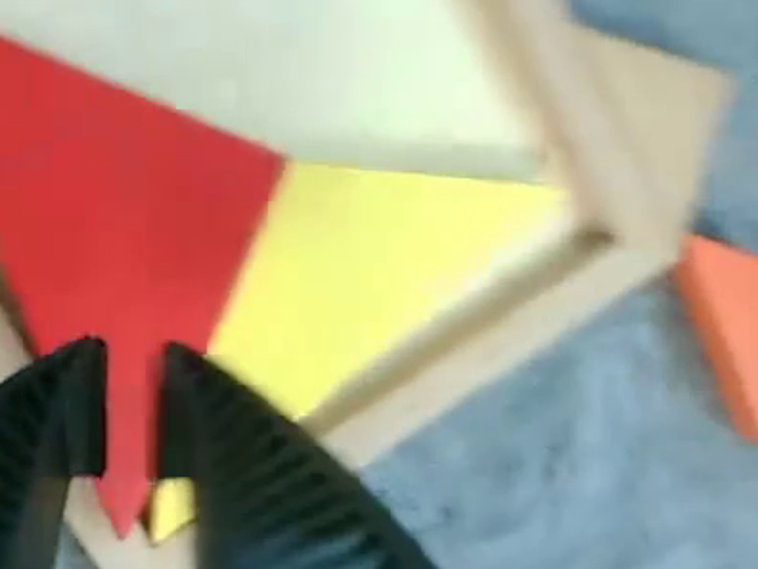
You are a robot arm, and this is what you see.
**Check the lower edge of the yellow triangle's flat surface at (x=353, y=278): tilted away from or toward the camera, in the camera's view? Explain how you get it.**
Normal (right, down, forward): [0.41, 0.17, -0.89]
Result: away

